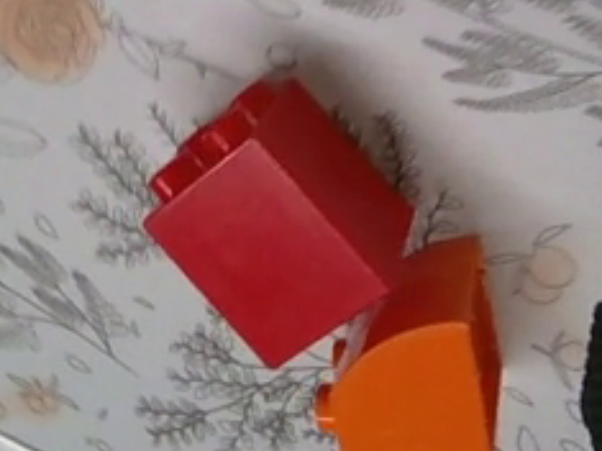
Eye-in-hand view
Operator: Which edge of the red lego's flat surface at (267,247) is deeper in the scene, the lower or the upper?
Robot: the lower edge
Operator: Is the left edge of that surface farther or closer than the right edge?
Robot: farther
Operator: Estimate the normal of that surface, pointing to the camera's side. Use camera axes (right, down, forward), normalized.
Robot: x=-0.24, y=0.46, z=-0.85
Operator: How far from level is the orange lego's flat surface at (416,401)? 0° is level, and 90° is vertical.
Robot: 0 degrees
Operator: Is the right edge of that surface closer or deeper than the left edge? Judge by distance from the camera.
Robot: closer
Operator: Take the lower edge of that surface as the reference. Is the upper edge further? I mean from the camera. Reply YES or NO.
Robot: NO
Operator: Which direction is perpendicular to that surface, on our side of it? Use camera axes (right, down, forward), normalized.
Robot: x=-0.24, y=0.46, z=-0.86
